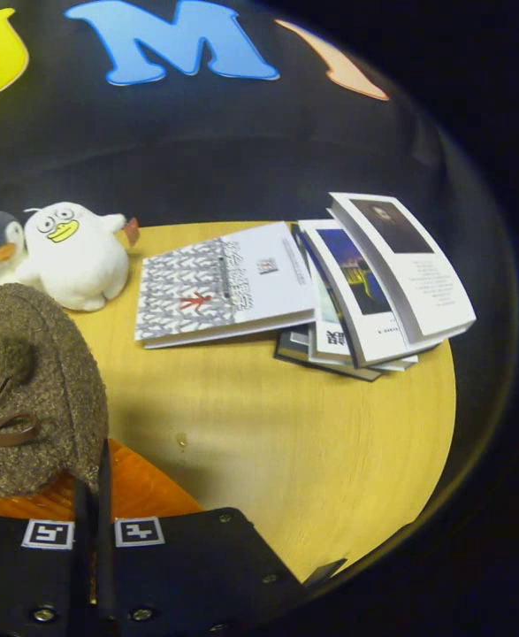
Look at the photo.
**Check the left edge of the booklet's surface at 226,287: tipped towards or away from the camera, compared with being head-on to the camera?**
away

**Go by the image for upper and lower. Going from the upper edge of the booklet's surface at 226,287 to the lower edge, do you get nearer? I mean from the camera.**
yes

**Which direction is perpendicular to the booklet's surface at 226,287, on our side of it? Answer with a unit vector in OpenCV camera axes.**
(-0.17, -0.50, -0.85)

